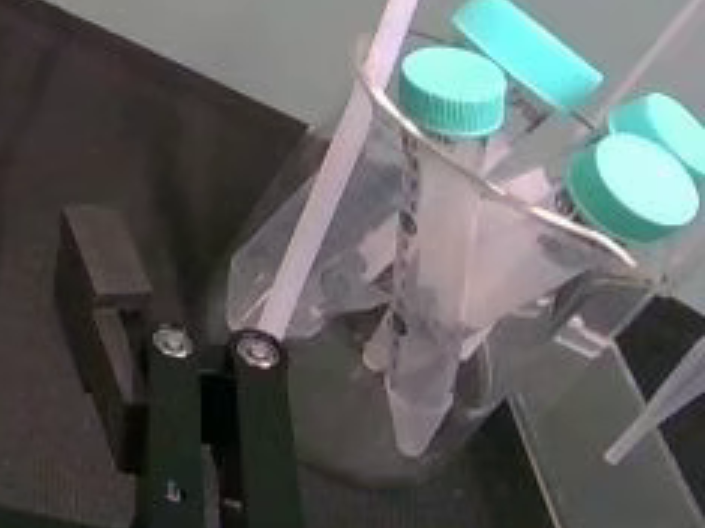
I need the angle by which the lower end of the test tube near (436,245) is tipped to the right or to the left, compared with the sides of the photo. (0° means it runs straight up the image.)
8° left

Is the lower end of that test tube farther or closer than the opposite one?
farther

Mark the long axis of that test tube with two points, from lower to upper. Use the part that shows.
(408,455) and (463,49)

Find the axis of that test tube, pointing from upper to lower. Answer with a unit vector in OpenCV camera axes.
[-0.12, 0.71, 0.70]

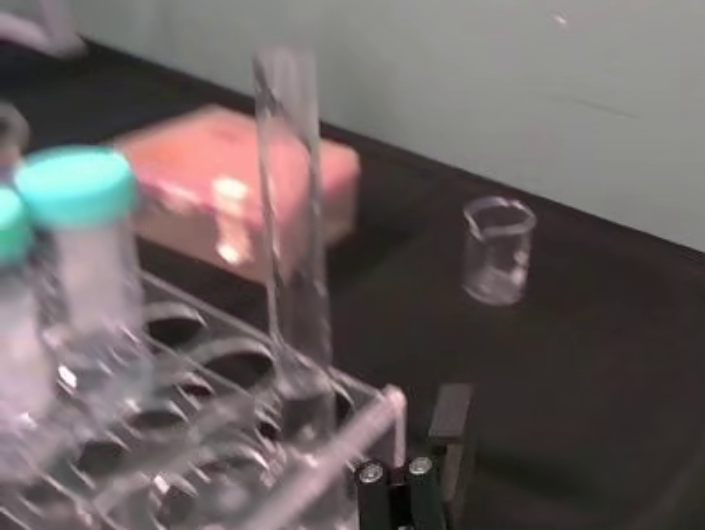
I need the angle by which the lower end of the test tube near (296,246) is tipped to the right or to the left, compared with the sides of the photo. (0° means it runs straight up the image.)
3° right

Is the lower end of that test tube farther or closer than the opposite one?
farther

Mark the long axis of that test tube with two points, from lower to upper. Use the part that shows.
(308,454) and (286,48)

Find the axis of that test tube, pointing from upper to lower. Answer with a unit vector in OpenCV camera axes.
[0.05, 0.93, 0.38]

